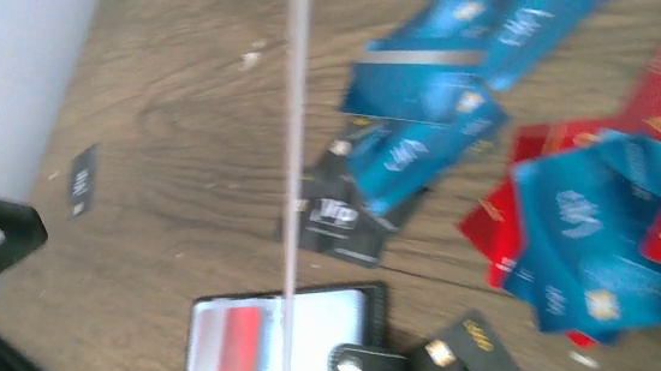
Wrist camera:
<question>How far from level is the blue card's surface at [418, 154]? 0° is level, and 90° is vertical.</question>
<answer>1 degree.</answer>
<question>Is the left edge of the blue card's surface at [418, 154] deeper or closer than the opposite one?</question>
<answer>Deeper.</answer>
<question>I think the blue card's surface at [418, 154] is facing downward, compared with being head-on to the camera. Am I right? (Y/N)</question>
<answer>N</answer>
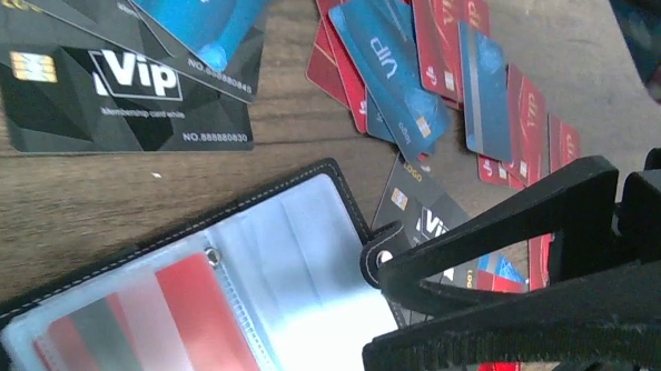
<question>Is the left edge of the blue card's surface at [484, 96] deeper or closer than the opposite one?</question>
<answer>Closer.</answer>
